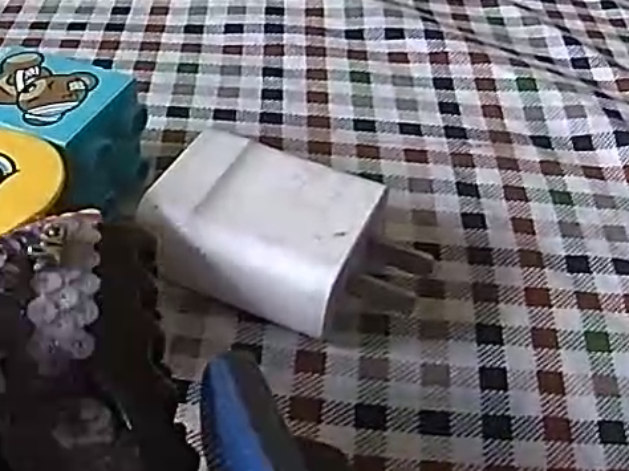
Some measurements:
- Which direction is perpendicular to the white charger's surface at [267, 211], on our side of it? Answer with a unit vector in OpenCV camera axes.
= (0.09, -0.70, -0.71)
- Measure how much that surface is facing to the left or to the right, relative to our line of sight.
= to the right by 4 degrees
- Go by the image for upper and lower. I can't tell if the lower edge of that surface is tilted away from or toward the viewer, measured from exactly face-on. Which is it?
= toward the viewer
